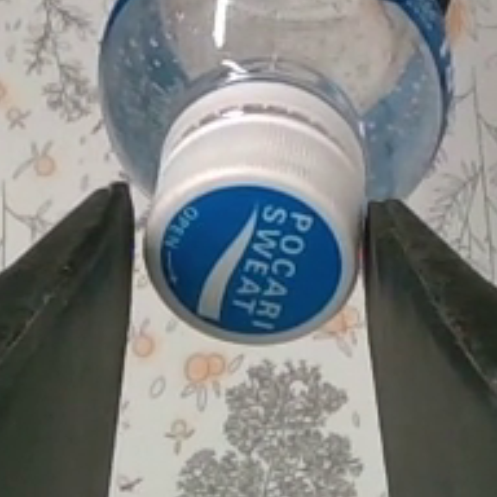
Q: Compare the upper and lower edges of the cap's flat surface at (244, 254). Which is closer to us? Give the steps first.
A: Normal (right, down, forward): [-0.04, 0.52, -0.85]
Result: Upper.
